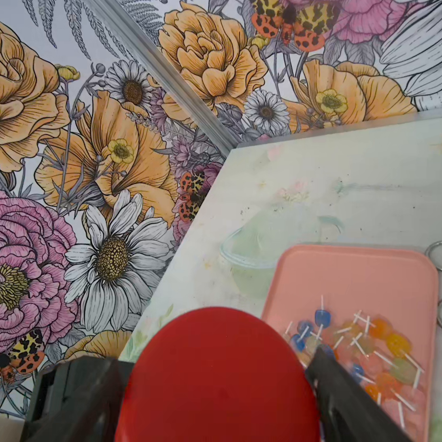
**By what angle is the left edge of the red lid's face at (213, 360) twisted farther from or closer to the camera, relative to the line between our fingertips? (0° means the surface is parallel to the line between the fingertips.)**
Closer to the camera by 6°.

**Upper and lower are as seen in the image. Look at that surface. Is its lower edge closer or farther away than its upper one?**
Closer.

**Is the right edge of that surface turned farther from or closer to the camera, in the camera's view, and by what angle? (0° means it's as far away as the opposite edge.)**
Farther from the camera by 5°.

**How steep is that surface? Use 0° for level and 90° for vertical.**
45°.

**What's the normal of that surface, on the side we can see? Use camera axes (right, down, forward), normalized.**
[0.10, -0.66, -0.74]

